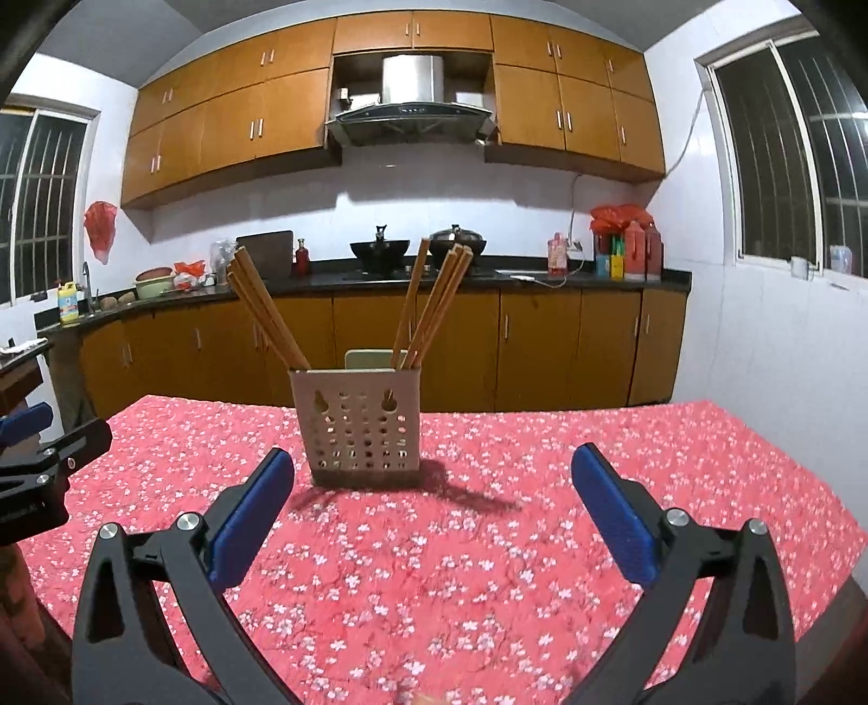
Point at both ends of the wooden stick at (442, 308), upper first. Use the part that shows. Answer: (470, 248) and (414, 369)
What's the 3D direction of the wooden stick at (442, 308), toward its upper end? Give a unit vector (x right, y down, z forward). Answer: (0.38, -0.78, -0.50)
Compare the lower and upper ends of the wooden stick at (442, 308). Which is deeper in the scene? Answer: the lower end
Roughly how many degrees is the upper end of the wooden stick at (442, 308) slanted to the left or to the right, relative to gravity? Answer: to the right by 23 deg
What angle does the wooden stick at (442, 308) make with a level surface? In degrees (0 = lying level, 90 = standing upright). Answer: 64 deg
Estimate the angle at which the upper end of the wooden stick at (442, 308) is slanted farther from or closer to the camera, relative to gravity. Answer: closer to the camera by 15 deg
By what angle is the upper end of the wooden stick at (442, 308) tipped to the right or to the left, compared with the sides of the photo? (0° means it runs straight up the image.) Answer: to the right by 25 deg
